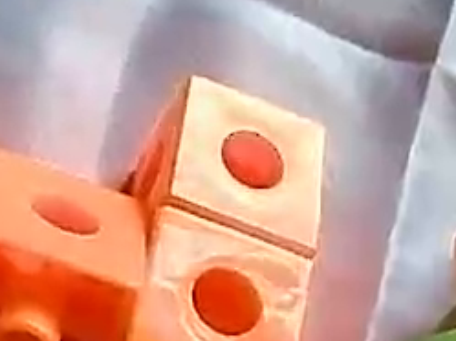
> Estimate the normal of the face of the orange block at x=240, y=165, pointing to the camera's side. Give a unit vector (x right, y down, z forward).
(0.37, -0.55, -0.75)
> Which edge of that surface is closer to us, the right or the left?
Left.
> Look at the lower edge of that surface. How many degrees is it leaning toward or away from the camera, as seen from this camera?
37 degrees toward.
